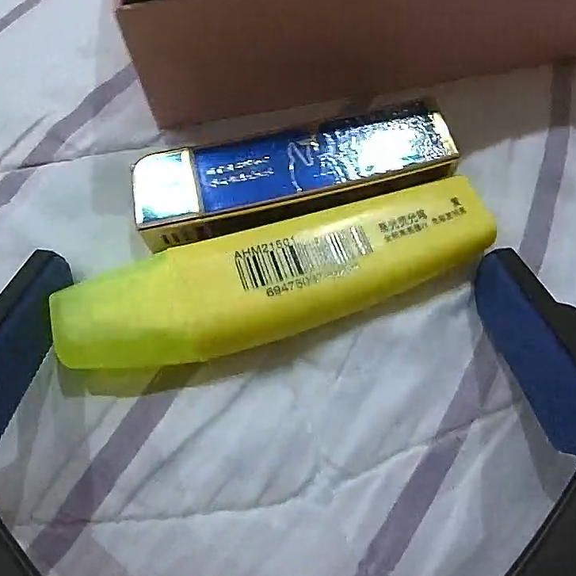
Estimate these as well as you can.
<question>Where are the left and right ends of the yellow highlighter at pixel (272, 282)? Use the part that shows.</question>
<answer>(51, 338) and (487, 202)</answer>
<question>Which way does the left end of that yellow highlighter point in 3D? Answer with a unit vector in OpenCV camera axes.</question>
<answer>x=-0.94, y=0.31, z=-0.15</answer>
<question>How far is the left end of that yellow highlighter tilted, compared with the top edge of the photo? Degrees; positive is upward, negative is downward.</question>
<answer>-17</answer>
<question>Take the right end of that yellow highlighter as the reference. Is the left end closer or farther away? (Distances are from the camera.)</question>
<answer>closer</answer>
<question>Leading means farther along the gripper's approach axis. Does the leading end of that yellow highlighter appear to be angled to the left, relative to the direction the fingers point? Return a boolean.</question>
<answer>false</answer>
